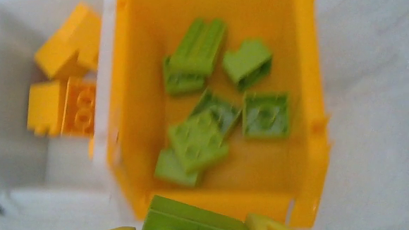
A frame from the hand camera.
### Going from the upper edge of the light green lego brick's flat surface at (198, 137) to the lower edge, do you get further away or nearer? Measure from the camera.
nearer

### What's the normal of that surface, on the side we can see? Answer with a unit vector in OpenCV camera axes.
(0.04, -0.30, -0.95)

